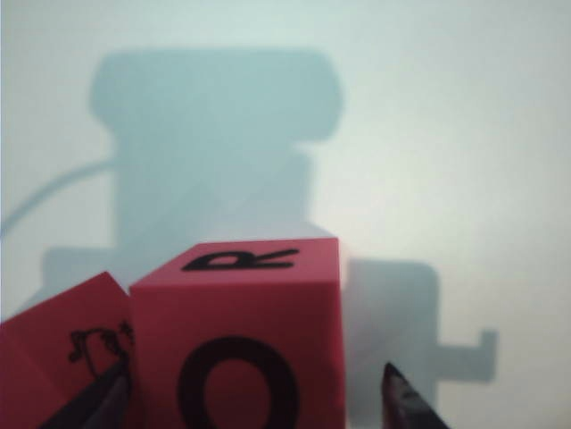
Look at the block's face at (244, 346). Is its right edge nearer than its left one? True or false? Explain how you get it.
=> Normal (right, down, forward): x=-0.15, y=0.15, z=-0.98
Result: true
